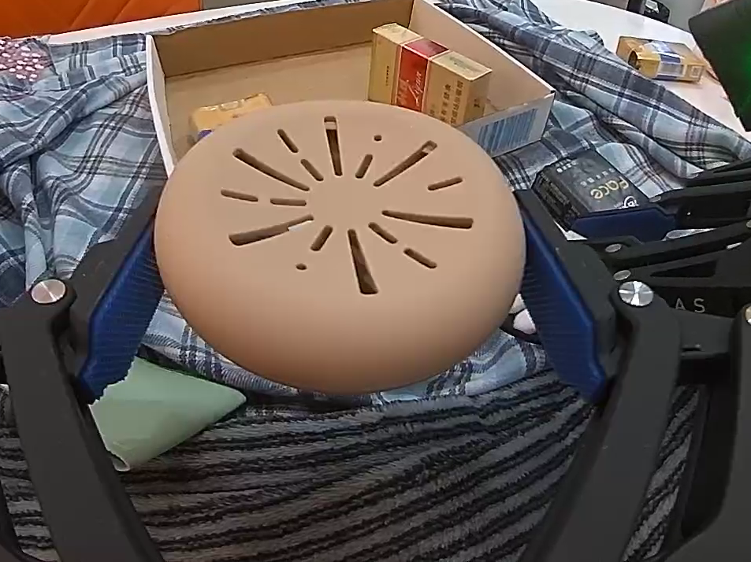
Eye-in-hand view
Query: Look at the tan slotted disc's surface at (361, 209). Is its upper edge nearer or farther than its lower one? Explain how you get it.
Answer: Normal (right, down, forward): [0.09, -0.60, -0.80]
Result: farther
